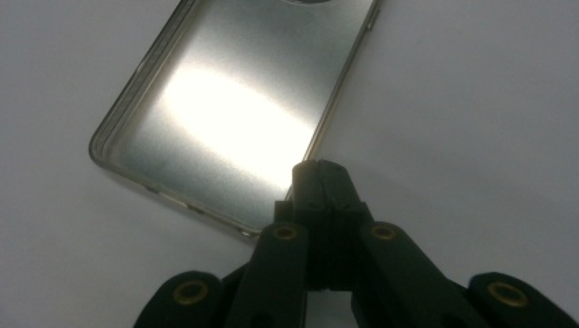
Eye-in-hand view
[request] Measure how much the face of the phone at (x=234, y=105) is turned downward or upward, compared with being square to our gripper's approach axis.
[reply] 33° up
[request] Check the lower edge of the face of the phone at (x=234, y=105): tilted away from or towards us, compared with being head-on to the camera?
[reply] towards
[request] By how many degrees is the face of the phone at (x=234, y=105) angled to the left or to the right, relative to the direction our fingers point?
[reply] 2° left
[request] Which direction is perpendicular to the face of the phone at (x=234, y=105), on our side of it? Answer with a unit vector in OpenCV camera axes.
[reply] [-0.02, -0.26, -0.97]
